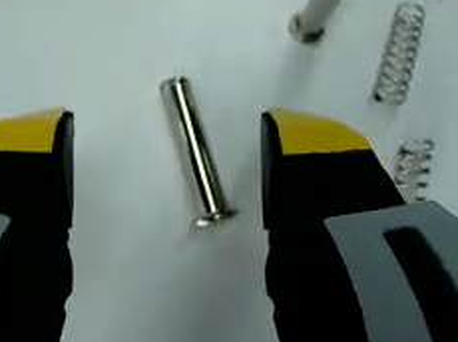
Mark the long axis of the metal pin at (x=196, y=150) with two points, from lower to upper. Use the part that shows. (x=219, y=222) and (x=174, y=77)
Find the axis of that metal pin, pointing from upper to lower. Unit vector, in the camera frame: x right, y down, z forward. x=0.31, y=0.94, z=-0.11
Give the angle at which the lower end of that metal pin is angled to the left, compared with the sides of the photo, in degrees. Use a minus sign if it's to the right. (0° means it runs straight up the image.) -17
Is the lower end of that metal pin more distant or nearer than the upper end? Nearer.
